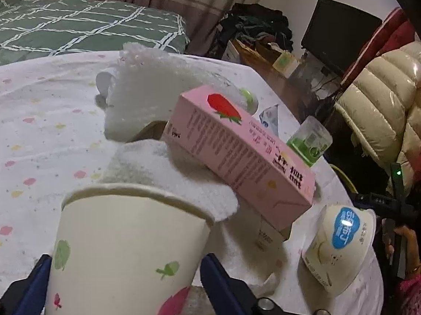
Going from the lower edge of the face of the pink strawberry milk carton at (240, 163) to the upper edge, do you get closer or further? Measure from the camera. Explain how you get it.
Normal (right, down, forward): [-0.41, 0.38, -0.83]
Result: closer

